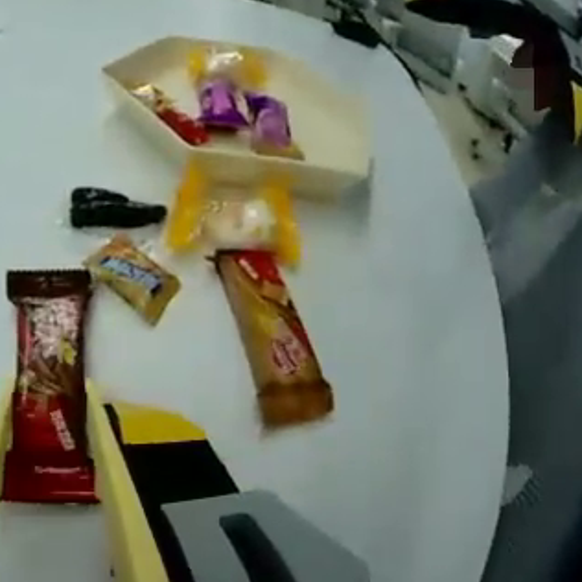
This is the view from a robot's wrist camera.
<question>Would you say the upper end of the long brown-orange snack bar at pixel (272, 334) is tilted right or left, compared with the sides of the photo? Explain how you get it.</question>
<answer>Ends: upper (232, 242); lower (303, 427)
Result: left</answer>
